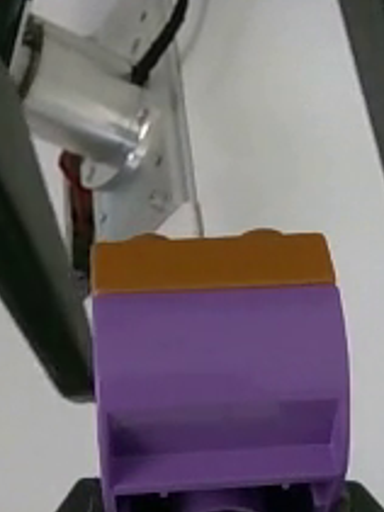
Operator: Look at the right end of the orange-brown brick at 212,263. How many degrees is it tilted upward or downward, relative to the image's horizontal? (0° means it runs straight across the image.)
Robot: upward by 3°
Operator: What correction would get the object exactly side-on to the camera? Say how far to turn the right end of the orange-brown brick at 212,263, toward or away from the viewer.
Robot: turn it toward the viewer by 5°
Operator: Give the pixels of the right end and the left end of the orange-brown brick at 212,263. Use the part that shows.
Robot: 333,258 and 90,269
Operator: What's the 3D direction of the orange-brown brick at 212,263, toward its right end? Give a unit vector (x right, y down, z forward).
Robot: x=1.00, y=-0.05, z=0.07
